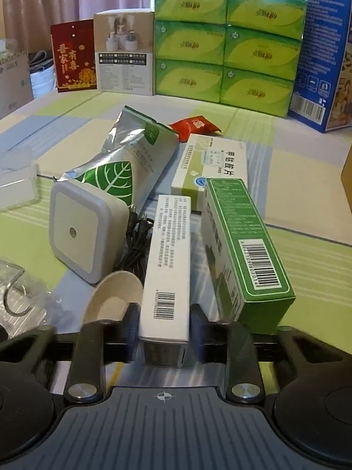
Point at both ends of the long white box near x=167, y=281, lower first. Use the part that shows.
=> x=160, y=366 and x=172, y=195
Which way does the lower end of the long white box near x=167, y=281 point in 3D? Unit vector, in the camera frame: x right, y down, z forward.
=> x=-0.02, y=0.59, z=-0.81
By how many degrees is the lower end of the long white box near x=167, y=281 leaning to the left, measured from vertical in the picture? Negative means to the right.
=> 4
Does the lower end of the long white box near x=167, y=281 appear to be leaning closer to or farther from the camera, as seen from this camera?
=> Closer.
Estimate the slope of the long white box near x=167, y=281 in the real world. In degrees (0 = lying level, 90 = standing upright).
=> 9°.
